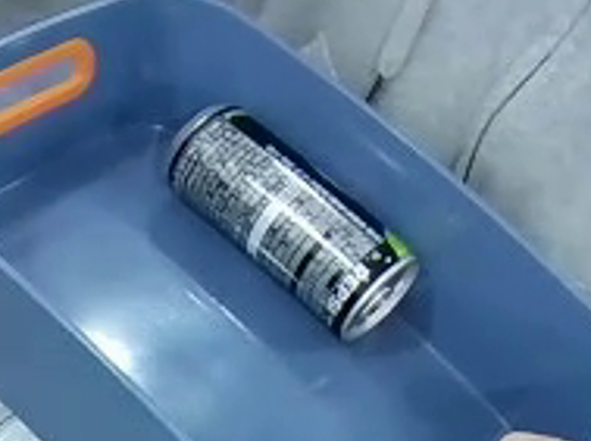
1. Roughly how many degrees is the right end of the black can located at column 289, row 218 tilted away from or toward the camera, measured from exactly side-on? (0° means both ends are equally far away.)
Toward the camera by 20°
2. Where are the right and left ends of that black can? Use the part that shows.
column 388, row 314 and column 185, row 126
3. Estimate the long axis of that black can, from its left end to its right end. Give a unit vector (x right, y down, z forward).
(0.68, 0.65, -0.33)
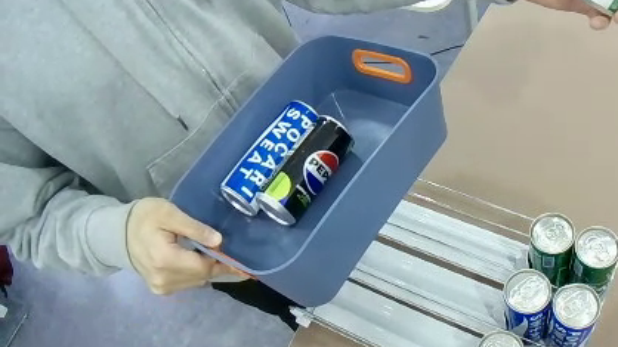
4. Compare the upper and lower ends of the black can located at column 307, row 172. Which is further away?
The upper end
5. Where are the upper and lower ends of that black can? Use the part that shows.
column 343, row 126 and column 272, row 219
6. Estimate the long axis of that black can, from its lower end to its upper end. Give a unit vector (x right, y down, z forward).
(0.58, -0.76, 0.31)
